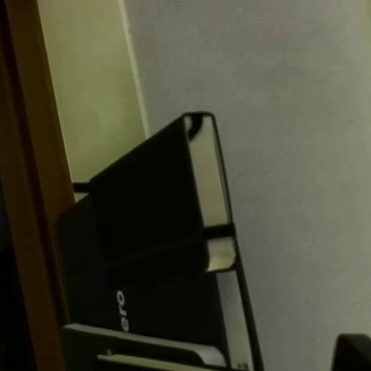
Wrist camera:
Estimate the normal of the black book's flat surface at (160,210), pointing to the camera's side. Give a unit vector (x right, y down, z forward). [-0.85, 0.10, -0.52]
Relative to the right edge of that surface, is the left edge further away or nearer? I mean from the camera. Further away.
